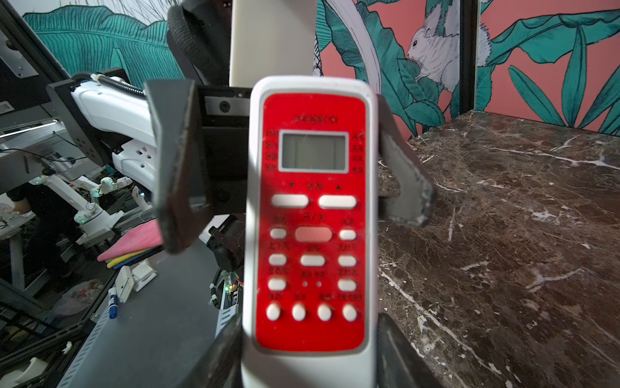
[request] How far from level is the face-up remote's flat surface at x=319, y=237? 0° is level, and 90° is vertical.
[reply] 56°.
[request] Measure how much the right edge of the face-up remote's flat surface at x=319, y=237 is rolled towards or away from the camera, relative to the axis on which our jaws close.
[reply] 3° away.
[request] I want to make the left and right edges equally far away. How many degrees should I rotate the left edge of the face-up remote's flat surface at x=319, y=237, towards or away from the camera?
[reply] Turn it 7° away from the camera.
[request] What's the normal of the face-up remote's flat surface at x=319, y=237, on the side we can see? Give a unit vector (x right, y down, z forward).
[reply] (0.08, -0.10, -0.99)
